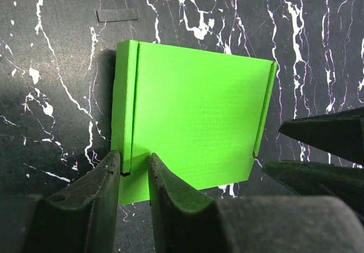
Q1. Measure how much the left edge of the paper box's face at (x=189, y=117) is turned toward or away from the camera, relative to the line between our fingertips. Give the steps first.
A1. Normal (right, down, forward): [0.58, 0.22, -0.79]
Line between the fingertips: [0.98, 0.00, 0.20]
Result: toward by 24°

